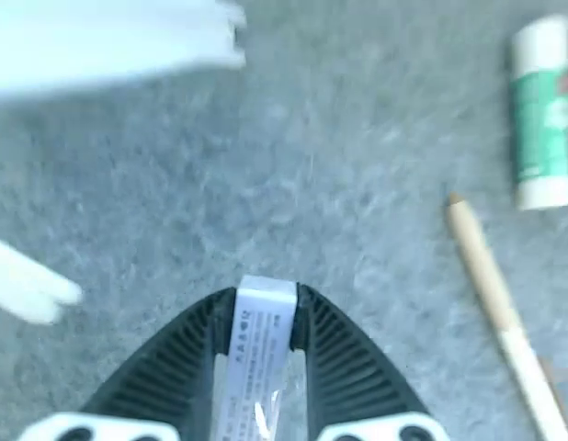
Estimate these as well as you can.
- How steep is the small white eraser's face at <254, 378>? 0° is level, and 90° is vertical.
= 13 degrees.
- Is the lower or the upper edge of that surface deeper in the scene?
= The lower edge.
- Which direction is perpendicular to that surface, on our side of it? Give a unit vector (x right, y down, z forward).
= x=0.03, y=0.18, z=-0.98
